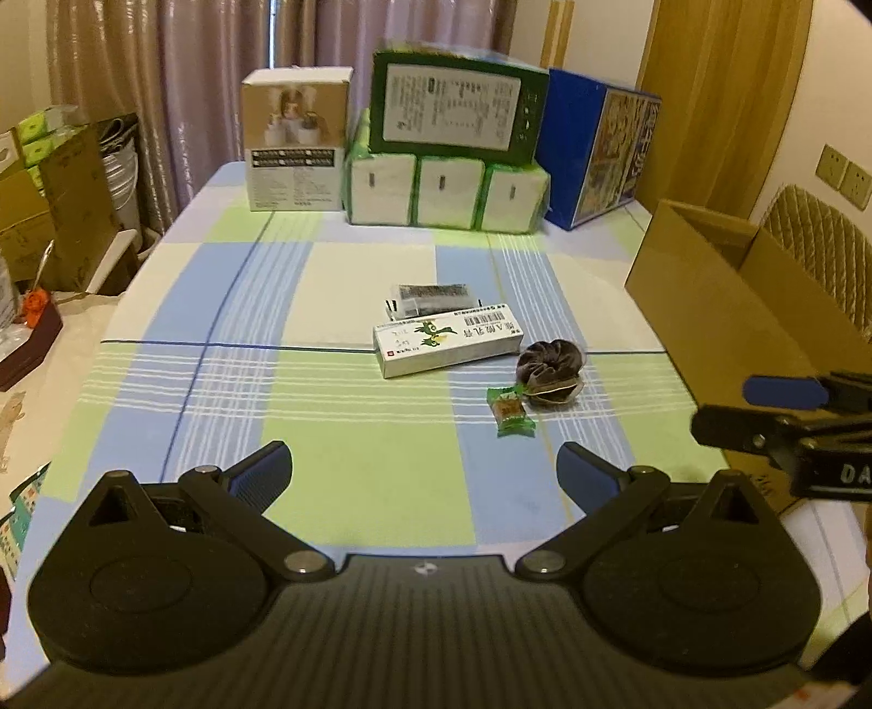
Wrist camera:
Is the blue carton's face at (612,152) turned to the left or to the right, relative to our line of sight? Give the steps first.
Normal (right, down, forward): [0.69, 0.56, -0.46]
Result: right
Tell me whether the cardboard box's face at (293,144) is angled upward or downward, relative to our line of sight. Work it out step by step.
Normal (right, down, forward): [0.10, 0.72, -0.68]
Result: down
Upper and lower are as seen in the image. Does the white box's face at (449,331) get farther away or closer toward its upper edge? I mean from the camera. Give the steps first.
Normal (right, down, forward): [0.13, -0.60, -0.79]
Result: farther away
